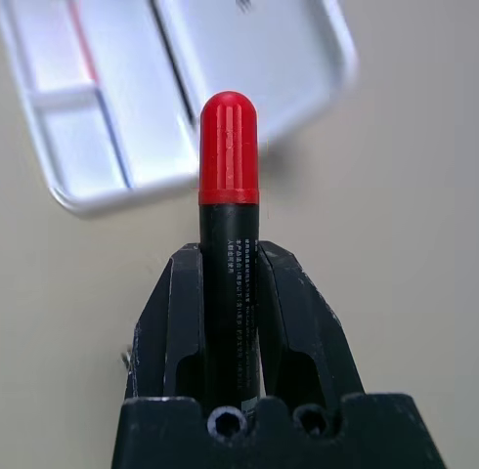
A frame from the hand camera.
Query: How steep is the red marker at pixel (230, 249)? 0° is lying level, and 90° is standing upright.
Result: 6°
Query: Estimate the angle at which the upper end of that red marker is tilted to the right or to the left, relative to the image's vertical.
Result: 0°
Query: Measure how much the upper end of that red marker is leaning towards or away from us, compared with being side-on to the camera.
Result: 3° away
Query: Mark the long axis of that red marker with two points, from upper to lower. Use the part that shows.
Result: (229, 92) and (230, 412)
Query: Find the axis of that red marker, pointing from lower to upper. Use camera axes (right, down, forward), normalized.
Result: x=-0.01, y=-1.00, z=0.09
